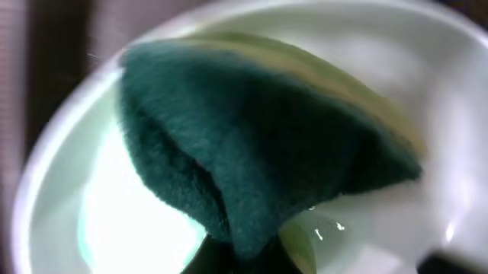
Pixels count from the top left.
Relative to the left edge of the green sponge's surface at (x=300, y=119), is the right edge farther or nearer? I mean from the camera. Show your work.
Normal (right, down, forward): (0.16, 0.34, -0.93)
Result: Farther.

